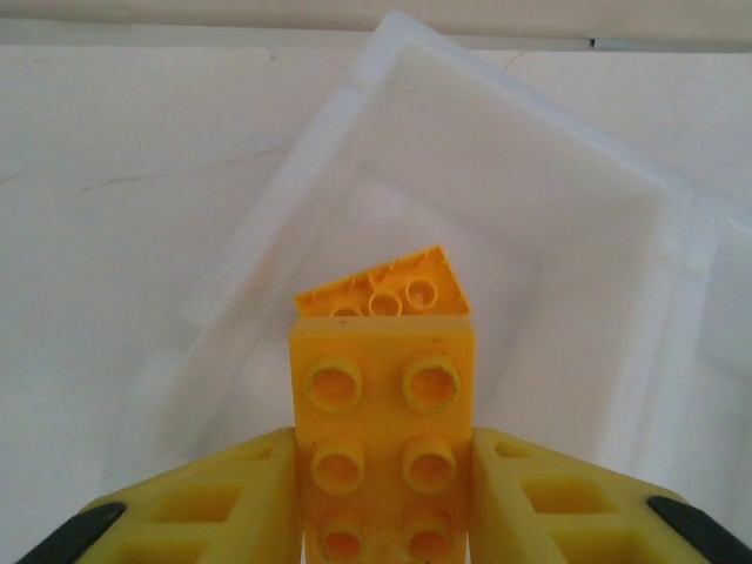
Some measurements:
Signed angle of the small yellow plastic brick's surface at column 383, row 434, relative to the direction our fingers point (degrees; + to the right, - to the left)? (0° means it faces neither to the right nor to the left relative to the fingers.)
-1
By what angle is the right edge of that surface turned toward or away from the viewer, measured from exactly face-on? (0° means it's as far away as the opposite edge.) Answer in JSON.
{"direction": "toward", "degrees": 1}
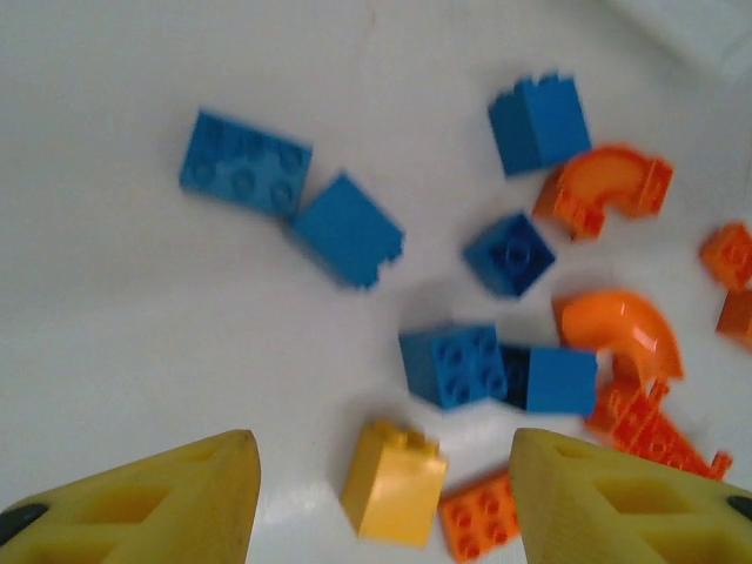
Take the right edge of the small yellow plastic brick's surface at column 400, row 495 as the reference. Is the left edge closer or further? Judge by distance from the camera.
closer
